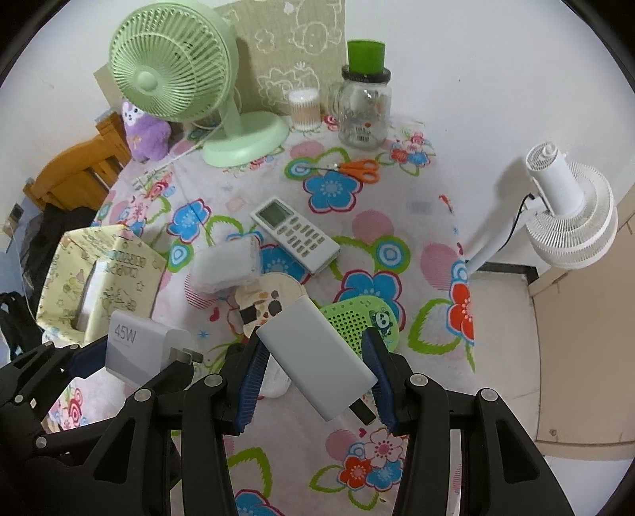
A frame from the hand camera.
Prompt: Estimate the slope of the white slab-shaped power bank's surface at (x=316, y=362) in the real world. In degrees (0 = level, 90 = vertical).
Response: 5 deg.

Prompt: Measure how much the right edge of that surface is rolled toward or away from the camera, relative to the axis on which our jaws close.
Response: 3 deg toward the camera.

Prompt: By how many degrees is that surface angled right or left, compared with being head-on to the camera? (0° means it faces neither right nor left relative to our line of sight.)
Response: 2 deg left.

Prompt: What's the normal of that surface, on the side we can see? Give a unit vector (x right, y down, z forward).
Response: [-0.04, -0.40, -0.92]

